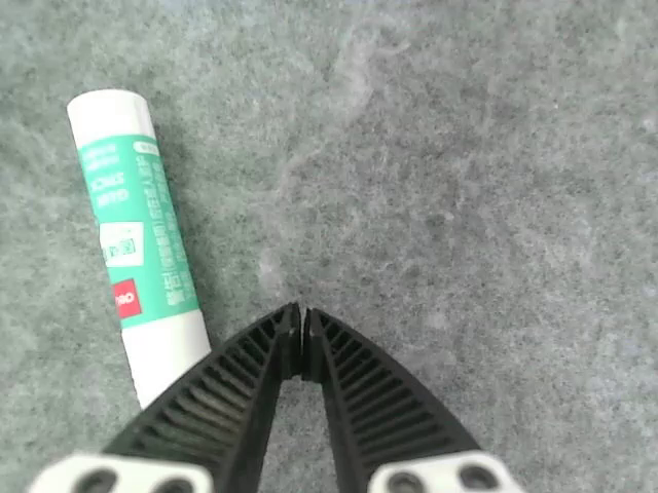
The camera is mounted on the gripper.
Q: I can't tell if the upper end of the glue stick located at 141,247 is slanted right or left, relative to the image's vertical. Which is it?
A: left
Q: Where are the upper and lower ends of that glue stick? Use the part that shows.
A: 101,90 and 178,396
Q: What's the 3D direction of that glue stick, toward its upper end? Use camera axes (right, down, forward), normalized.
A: x=-0.26, y=-0.96, z=0.05
